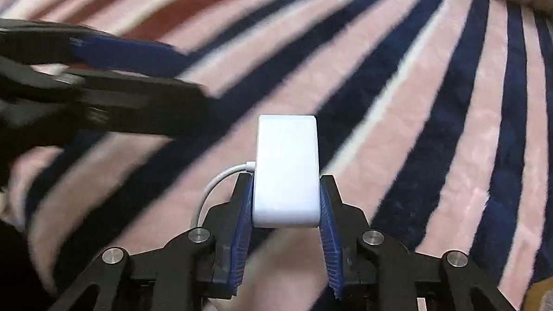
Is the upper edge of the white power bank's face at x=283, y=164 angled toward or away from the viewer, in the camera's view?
Away
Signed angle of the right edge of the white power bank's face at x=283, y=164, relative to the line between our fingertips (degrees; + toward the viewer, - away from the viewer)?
0
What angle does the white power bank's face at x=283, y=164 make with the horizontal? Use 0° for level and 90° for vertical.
3°
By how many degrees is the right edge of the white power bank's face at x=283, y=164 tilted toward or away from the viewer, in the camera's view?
Away by 1°
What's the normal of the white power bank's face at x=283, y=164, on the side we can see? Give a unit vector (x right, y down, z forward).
x=0.00, y=-0.47, z=-0.88
